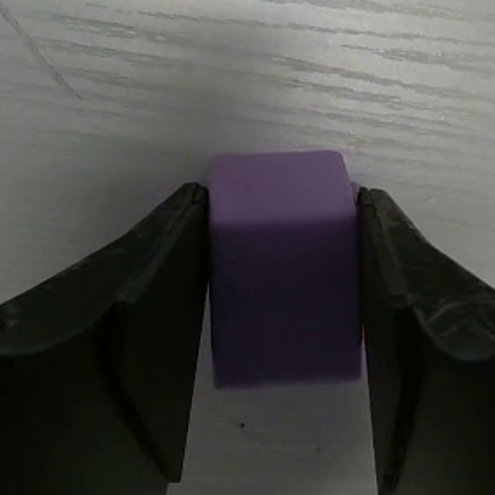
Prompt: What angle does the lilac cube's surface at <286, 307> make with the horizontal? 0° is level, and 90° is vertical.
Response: 8 degrees

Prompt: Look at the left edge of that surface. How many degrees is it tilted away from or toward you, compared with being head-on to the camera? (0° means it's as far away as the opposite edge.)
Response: 3 degrees toward

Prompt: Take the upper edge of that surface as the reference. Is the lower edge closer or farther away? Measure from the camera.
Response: farther away

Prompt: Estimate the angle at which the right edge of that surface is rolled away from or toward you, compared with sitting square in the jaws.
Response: 5 degrees away

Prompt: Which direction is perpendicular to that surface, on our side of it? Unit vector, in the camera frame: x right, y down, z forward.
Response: (0.00, 0.38, -0.92)

